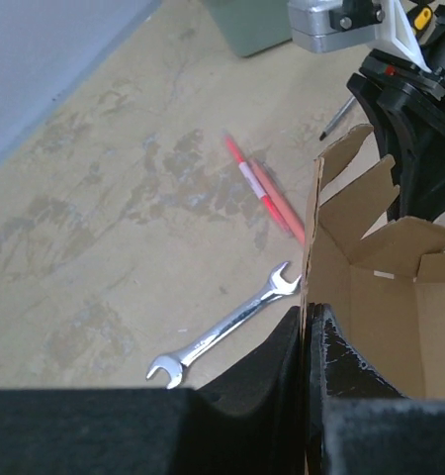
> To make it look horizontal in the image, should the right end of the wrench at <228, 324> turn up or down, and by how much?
Turn it 38° down
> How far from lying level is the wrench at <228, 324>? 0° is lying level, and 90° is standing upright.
1°
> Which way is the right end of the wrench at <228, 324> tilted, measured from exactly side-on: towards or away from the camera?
Towards
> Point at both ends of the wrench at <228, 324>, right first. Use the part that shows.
<296, 271> and <151, 384>
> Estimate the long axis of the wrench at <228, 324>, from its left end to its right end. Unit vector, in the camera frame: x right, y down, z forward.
(0.79, -0.61, -0.09)
